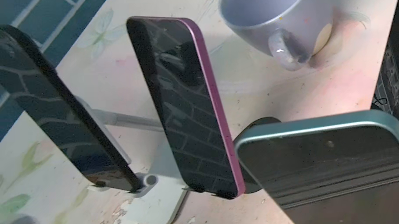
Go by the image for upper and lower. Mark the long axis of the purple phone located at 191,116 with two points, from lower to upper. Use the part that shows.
219,202 and 158,16

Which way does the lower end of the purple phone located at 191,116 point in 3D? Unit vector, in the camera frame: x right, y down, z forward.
(0.22, 0.94, 0.25)

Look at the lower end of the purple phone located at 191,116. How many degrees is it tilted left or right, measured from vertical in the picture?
18° right

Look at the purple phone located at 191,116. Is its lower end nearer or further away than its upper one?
further away

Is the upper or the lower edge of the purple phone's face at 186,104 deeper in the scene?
lower

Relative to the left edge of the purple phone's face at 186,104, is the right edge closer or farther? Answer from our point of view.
closer

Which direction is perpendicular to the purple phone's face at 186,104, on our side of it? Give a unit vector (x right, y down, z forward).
(-0.76, 0.33, -0.57)

